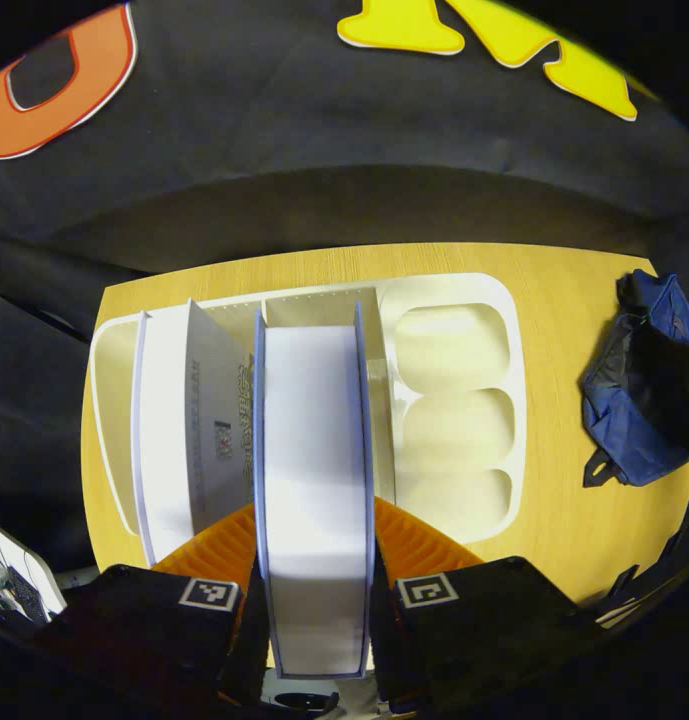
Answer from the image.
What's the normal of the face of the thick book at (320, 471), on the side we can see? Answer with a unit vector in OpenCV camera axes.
(-0.01, -0.40, -0.92)
